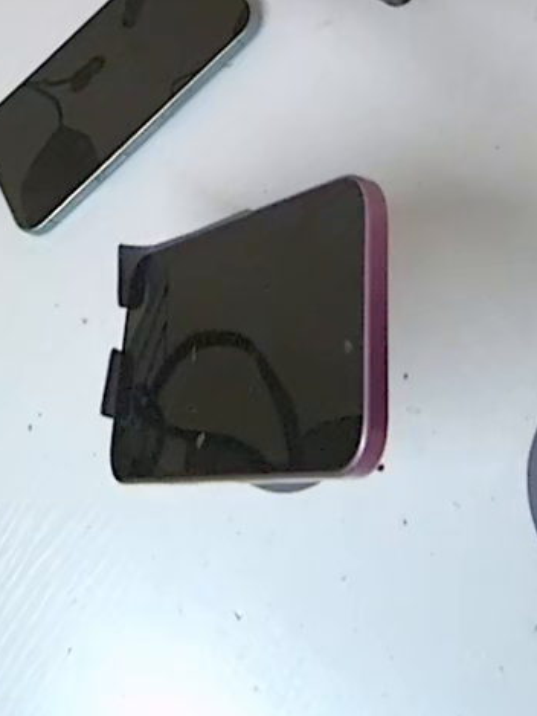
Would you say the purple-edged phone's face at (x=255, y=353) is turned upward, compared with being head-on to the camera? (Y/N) Y
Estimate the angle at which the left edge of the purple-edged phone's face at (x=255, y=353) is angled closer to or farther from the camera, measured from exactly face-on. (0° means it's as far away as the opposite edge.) 56° farther from the camera
